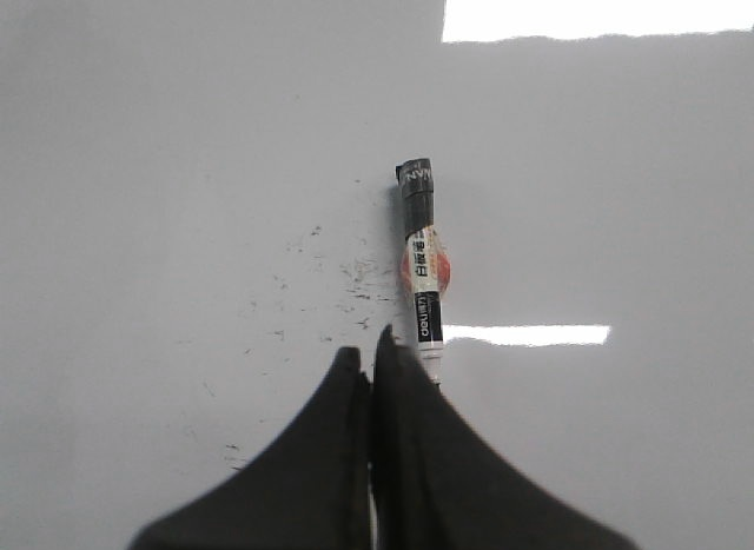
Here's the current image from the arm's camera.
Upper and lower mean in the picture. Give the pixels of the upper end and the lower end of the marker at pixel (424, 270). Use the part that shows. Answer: (414, 159) and (434, 383)
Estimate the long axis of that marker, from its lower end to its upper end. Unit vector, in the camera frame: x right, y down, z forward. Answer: [-0.07, -0.98, 0.17]
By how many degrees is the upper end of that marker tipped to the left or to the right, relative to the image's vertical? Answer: to the left by 5°
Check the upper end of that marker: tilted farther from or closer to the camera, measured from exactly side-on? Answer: farther from the camera
